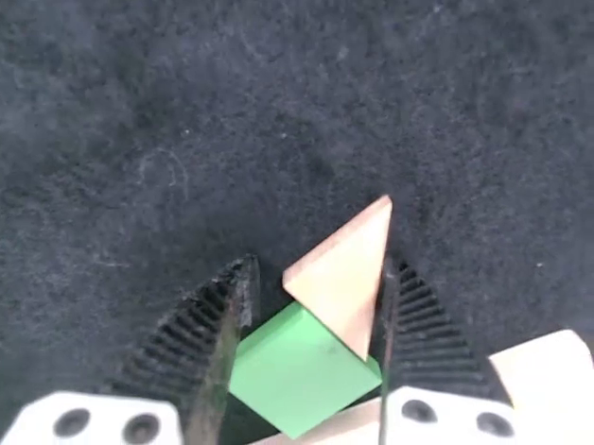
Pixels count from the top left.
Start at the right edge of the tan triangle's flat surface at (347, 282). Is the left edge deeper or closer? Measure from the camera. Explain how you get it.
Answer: Normal (right, down, forward): [0.08, 0.39, -0.92]
Result: closer
